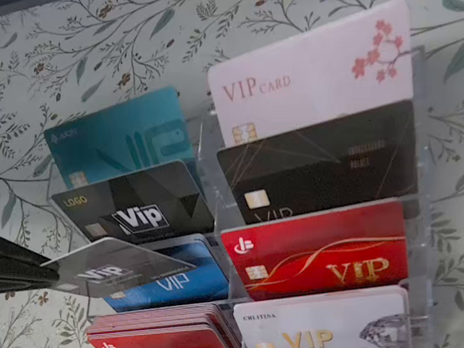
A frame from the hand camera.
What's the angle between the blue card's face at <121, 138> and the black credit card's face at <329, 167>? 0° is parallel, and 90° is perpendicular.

22°

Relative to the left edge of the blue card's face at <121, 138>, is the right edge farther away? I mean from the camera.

Nope

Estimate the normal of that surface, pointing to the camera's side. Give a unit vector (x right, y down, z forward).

x=-0.34, y=0.22, z=-0.91

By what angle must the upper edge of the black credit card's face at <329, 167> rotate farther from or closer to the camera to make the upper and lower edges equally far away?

Turn it 33° farther from the camera

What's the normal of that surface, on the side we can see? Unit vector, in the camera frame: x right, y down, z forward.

x=-0.22, y=0.56, z=-0.80

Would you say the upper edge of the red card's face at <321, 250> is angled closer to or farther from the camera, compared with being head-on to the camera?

Closer

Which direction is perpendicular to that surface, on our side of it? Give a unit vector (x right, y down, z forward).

x=-0.22, y=0.58, z=-0.79

